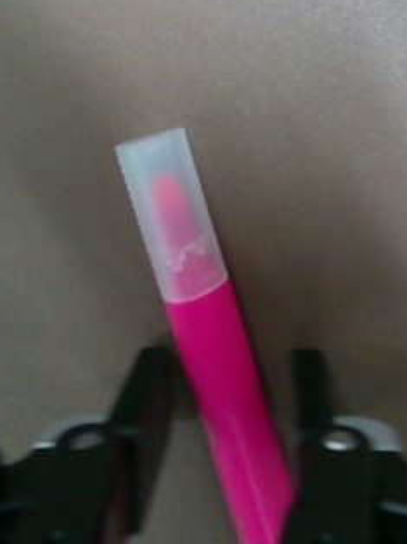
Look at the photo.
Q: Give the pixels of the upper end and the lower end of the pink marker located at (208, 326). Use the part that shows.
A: (148, 136) and (276, 542)
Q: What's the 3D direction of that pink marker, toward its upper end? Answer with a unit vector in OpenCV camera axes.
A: x=-0.31, y=-0.94, z=-0.14
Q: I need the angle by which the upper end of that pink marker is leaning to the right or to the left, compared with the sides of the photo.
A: To the left by 18°.
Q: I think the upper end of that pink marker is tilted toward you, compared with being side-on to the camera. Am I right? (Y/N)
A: Y
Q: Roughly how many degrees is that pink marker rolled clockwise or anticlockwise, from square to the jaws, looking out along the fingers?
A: Anticlockwise by 17°.
